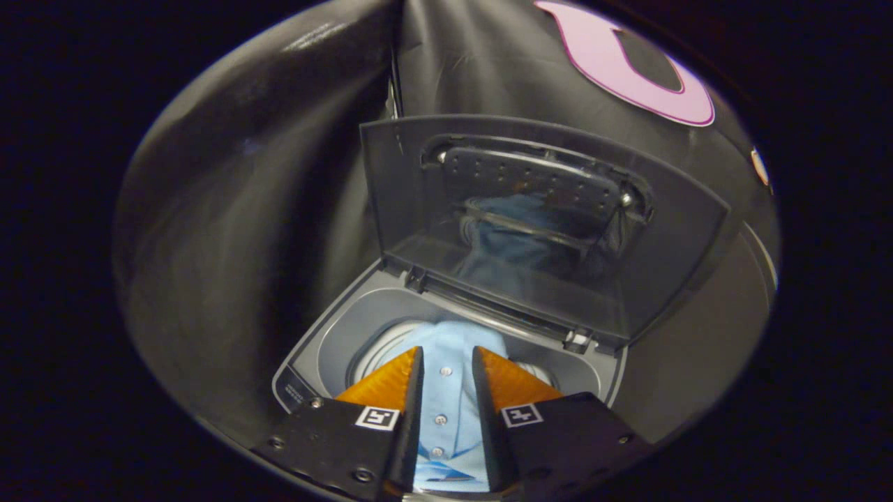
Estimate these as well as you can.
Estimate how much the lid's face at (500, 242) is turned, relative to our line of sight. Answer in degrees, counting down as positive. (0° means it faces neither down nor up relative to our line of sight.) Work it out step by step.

Normal (right, down, forward): x=-0.46, y=0.58, z=-0.67
Result: 35

